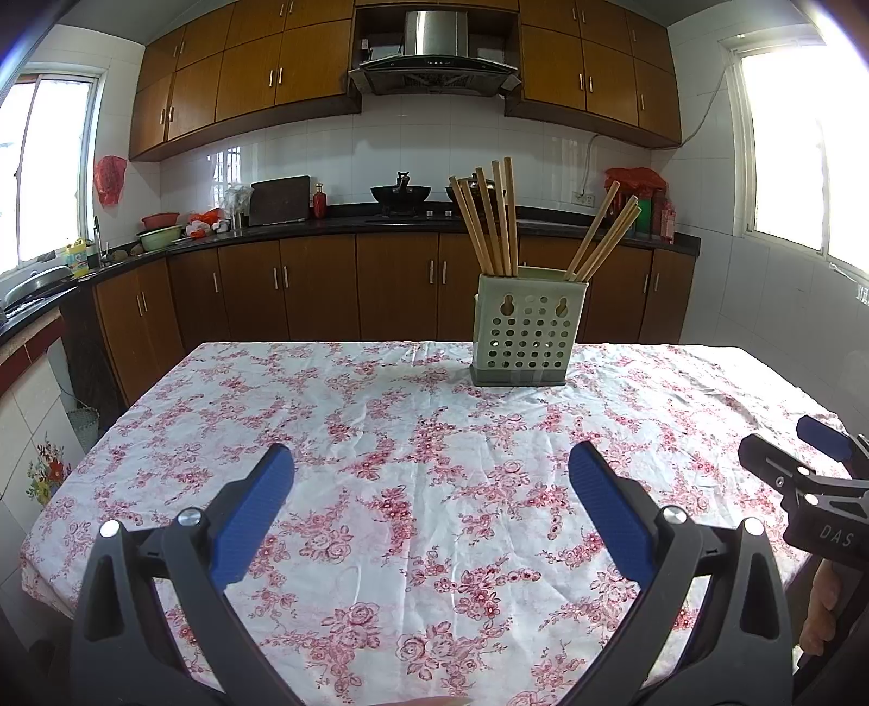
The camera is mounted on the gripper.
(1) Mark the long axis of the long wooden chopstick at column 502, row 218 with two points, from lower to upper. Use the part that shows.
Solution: column 508, row 276 and column 495, row 160
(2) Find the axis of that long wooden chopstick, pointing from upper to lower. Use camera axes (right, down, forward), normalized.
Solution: (0.20, 0.62, 0.76)
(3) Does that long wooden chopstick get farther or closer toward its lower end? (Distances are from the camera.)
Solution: Farther.
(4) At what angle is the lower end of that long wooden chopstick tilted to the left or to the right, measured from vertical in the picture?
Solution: To the right by 6°.
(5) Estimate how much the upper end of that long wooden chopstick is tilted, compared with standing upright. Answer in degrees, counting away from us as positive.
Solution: -27
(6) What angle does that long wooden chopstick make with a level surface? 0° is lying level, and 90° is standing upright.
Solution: 62°.
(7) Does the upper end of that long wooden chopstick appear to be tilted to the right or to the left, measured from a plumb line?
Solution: To the left.
